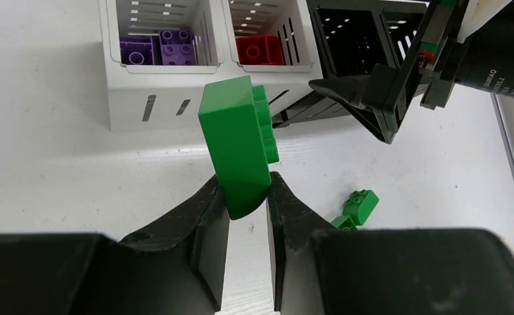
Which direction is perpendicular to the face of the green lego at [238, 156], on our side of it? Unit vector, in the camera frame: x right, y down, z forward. (0.02, 0.53, -0.85)
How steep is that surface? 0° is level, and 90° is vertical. 47 degrees
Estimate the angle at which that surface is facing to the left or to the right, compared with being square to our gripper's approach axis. 2 degrees right
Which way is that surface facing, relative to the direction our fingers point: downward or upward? up
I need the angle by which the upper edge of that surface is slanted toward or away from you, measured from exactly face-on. 32 degrees toward
